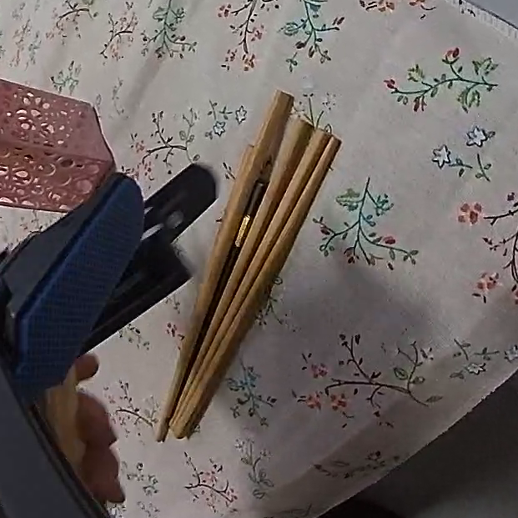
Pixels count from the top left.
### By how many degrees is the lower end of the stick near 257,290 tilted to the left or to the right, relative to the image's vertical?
Left by 28 degrees.

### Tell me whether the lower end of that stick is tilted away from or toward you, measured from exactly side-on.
Away.

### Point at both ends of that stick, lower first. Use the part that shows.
178,437 and 335,137

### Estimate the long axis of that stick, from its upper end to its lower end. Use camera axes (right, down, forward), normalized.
x=-0.41, y=0.81, z=0.41

